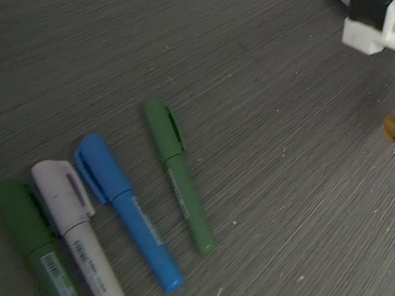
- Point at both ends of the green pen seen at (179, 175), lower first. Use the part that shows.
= (207, 253) and (153, 99)
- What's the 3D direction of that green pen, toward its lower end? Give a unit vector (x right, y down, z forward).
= x=0.37, y=0.83, z=-0.42
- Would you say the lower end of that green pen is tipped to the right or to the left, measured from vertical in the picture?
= right
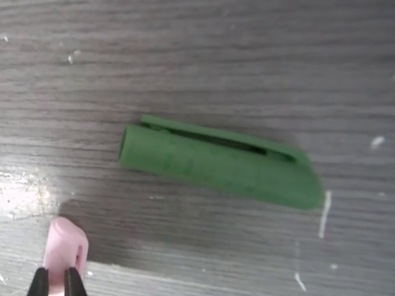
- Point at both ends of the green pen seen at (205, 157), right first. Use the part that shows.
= (326, 188) and (122, 136)
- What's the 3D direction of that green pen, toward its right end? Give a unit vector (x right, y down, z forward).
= x=0.90, y=0.23, z=0.36
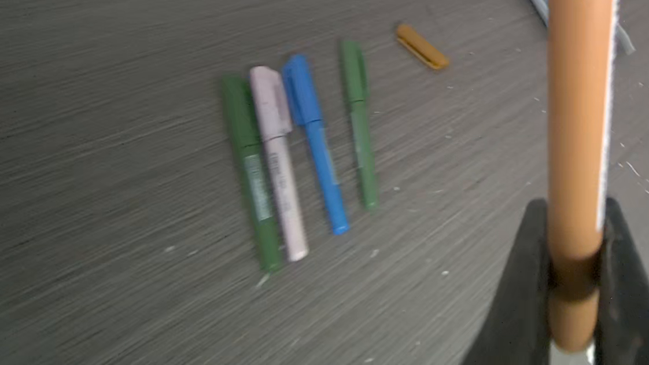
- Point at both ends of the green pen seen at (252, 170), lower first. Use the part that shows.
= (274, 271) and (230, 74)
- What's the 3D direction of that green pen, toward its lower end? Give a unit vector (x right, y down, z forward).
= x=0.34, y=0.91, z=-0.24
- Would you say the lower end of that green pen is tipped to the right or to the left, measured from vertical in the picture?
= right
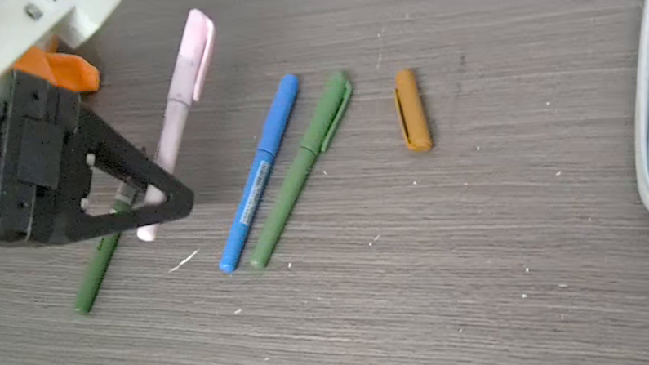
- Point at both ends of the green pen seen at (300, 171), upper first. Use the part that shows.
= (347, 75) and (253, 266)
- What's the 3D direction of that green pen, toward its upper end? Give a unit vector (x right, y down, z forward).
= x=0.44, y=-0.86, z=0.24
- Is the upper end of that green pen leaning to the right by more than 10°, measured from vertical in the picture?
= yep
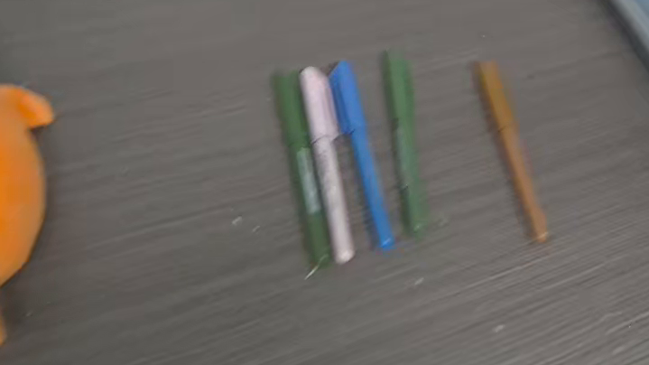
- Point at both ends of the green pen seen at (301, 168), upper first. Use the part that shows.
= (281, 70) and (322, 266)
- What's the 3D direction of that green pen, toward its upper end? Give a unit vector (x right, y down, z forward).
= x=-0.20, y=-0.83, z=0.52
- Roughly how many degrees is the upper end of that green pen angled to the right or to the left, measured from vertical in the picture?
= 12° left
